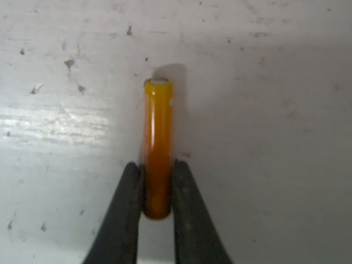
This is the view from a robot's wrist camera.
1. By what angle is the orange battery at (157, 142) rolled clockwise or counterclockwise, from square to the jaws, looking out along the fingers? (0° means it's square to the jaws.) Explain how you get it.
Ends: upper (157, 78); lower (157, 219)
Axis, lower to upper (right, down, forward): [0.02, -0.94, -0.34]
Fingers: [-0.06, -0.74, 0.67]
Result: 0 deg.
